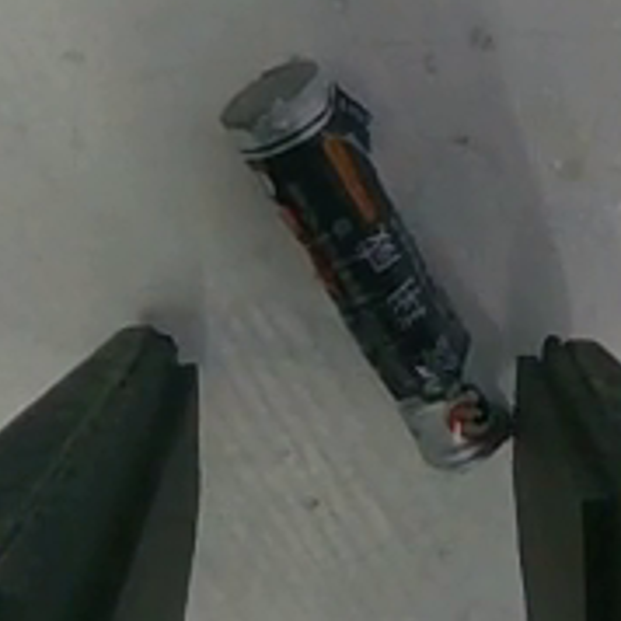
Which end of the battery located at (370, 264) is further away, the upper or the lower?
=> Lower
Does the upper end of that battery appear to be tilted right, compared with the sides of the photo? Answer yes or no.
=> No
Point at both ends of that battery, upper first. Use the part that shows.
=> (263, 73) and (479, 458)
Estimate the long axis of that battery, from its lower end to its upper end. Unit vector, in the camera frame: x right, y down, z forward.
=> [-0.46, -0.78, -0.42]
